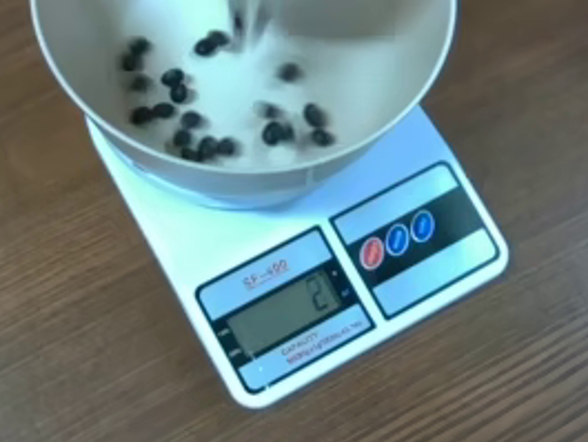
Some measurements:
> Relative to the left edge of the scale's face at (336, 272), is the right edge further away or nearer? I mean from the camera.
further away
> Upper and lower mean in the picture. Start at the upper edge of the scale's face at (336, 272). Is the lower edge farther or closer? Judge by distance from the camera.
closer
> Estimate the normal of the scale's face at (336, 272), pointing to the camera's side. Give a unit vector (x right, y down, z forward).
x=0.15, y=-0.27, z=-0.95
